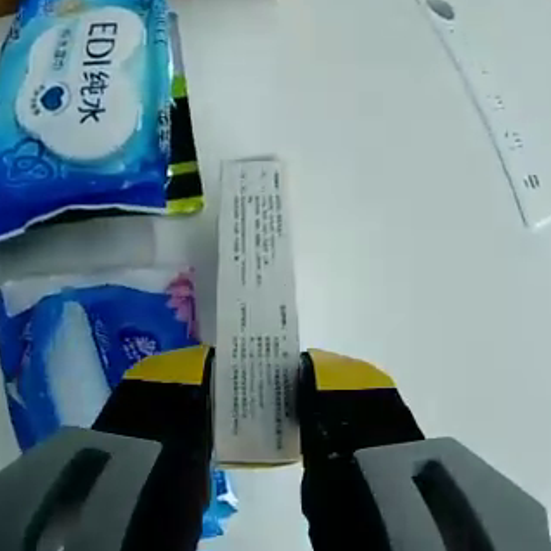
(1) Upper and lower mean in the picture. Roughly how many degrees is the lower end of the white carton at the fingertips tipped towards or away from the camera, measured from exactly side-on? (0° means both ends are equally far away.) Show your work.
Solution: Ends: lower (x=257, y=464); upper (x=257, y=158)
Axis, upper to lower (right, down, forward): (0.03, 0.87, -0.48)
Result: Towards the camera by 28 degrees
